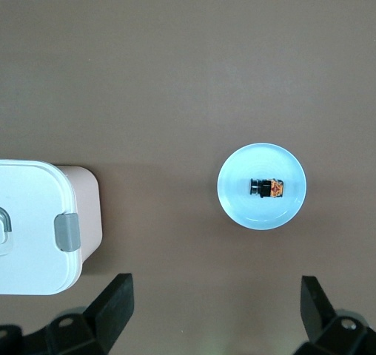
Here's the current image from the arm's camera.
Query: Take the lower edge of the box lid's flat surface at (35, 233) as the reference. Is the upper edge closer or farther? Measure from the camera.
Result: Closer.
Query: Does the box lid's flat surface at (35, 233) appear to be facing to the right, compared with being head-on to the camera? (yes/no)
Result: No.
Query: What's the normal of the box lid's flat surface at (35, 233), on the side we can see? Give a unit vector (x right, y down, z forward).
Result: [-0.17, 0.16, -0.97]
